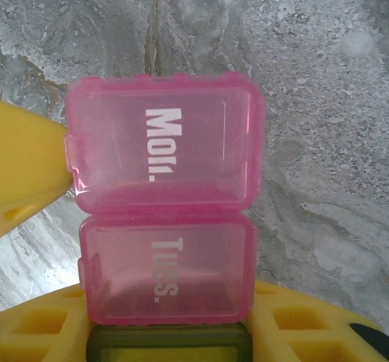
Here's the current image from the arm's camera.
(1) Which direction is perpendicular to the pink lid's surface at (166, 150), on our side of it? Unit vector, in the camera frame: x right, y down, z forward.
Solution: [0.08, 0.21, -0.98]
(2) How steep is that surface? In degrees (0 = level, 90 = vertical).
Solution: 22 degrees
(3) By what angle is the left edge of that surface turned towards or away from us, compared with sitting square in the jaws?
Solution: 1 degree away from us
